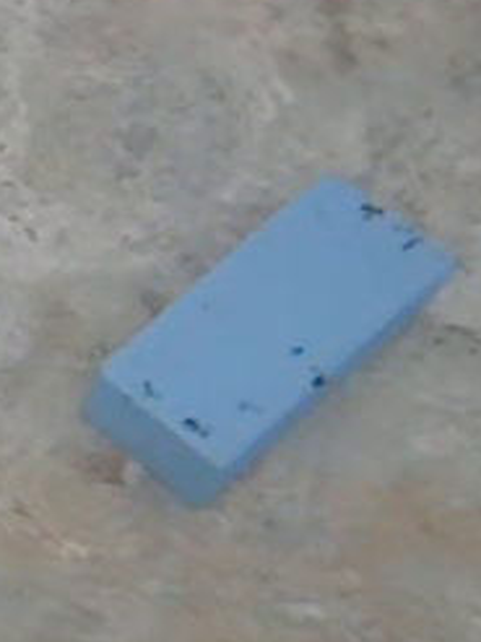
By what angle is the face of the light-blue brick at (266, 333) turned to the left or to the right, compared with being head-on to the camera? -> 19 degrees to the right
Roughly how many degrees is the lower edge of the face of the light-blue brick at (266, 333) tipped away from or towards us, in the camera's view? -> 32 degrees towards us
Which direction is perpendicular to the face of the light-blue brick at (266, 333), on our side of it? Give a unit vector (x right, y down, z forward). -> [0.26, -0.52, -0.81]
